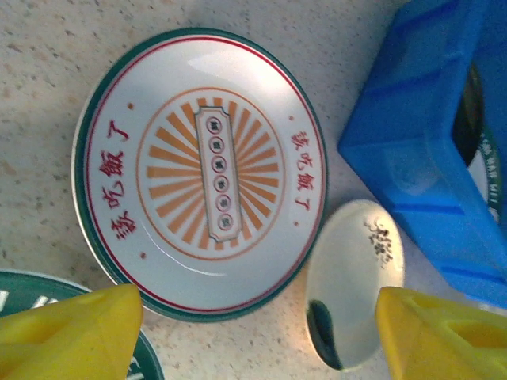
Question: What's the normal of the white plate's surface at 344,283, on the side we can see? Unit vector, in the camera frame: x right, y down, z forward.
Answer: (0.62, 0.01, -0.78)

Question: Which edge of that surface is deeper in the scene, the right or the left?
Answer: right

